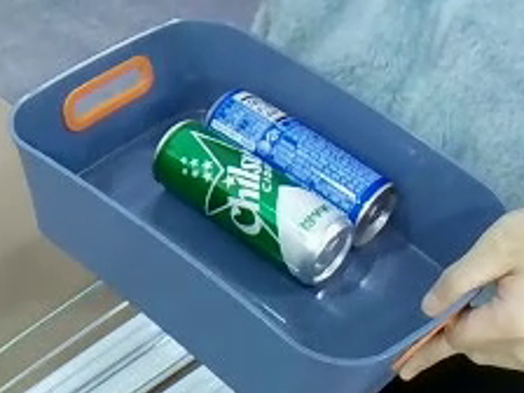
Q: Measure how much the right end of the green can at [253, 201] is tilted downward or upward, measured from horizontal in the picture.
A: 35 degrees down.
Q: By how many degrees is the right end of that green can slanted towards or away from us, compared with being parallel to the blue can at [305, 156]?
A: 0 degrees.
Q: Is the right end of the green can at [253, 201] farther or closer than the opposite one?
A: Closer.
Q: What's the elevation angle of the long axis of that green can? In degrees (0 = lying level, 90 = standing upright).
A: 1 degree.
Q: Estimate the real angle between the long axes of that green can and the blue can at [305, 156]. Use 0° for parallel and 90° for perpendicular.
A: 0 degrees.
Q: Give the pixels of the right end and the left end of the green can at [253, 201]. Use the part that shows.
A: [341, 265] and [161, 140]
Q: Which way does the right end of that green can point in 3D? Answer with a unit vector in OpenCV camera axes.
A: (0.75, 0.52, -0.40)
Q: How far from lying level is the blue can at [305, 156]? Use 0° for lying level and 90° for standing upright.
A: 1 degree.
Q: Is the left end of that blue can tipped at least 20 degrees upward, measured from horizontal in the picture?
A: Yes.
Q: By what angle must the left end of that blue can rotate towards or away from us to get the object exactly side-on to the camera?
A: Turn it 23 degrees towards us.
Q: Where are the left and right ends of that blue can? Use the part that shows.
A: [217, 100] and [391, 215]
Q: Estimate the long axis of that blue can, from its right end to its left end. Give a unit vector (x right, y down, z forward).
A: (-0.75, -0.53, 0.40)
